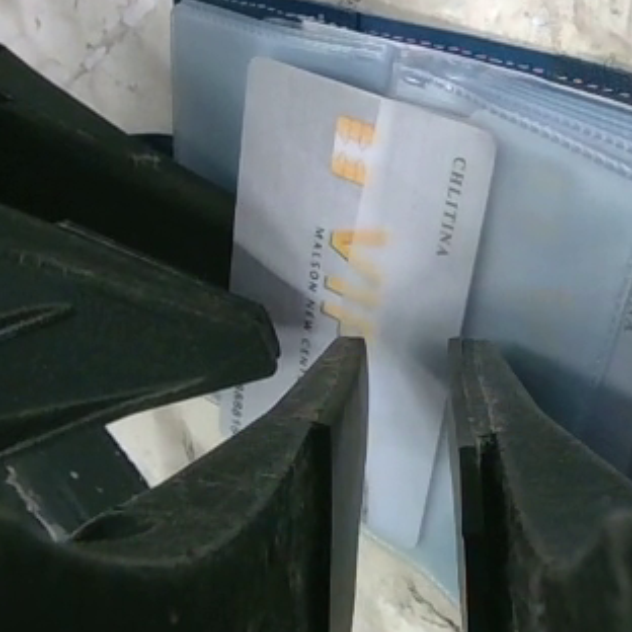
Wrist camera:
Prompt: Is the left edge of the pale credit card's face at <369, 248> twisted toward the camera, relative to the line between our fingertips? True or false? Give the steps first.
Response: Normal (right, down, forward): [-0.64, 0.26, -0.72]
Line between the fingertips: [0.99, 0.00, -0.14]
Result: false

